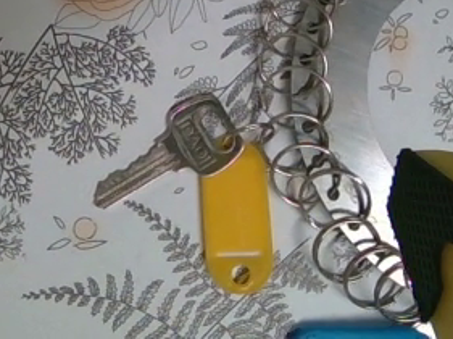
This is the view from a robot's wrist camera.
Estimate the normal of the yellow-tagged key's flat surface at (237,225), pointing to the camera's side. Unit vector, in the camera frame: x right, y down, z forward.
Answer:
[0.16, 0.13, -0.98]
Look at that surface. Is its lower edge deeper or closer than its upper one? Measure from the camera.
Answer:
deeper
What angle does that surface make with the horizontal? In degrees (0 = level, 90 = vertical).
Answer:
5°
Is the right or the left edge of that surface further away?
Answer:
right
